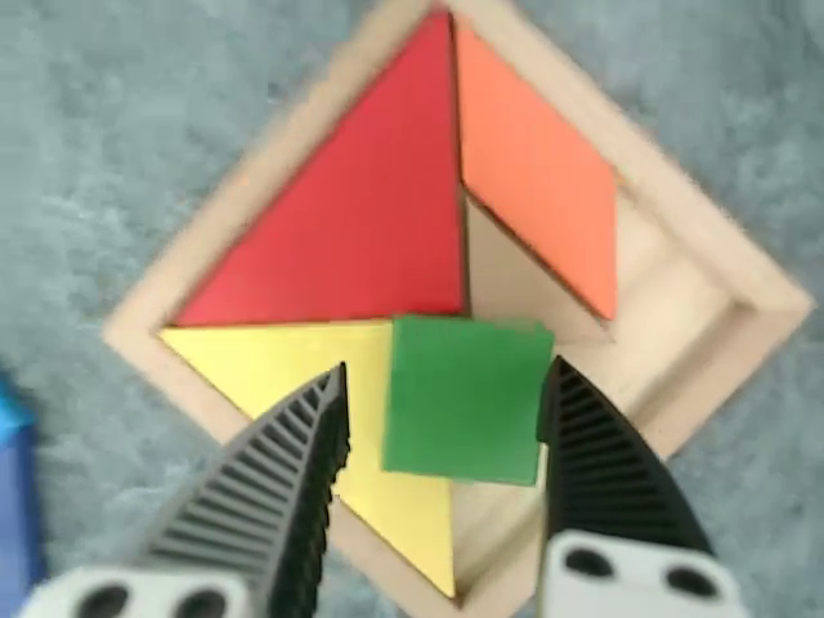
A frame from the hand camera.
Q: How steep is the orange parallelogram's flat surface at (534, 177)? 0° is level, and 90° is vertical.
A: 1°
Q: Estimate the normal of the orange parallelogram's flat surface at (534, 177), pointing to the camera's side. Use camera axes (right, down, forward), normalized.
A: (-0.02, 0.10, -0.99)
